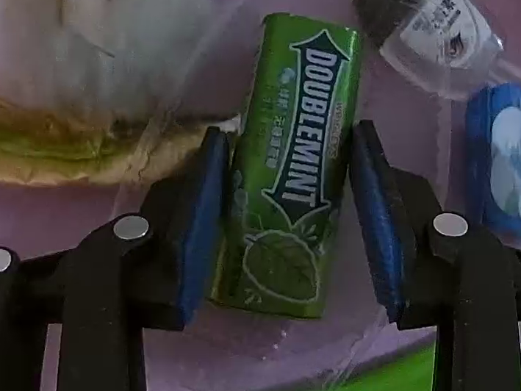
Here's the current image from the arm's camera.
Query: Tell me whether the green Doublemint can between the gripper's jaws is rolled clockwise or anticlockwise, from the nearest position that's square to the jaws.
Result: Clockwise
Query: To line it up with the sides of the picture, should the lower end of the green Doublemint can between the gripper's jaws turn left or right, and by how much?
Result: Turn it 10 degrees right
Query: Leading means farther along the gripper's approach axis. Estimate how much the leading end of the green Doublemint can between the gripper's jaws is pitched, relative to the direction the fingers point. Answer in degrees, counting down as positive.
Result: -53
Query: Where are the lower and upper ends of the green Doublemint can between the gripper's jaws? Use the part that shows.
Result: (263, 313) and (316, 18)
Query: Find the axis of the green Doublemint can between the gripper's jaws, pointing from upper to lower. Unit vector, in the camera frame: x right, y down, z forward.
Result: x=-0.19, y=0.98, z=-0.03
